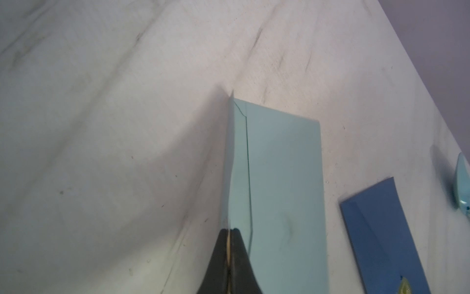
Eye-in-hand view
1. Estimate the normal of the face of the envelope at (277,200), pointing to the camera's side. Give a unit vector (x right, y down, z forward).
x=0.38, y=-0.17, z=-0.91
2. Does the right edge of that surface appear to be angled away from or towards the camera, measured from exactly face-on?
Away
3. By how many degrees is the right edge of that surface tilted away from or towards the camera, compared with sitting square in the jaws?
Away by 21 deg
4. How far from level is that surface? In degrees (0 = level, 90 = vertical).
1 deg
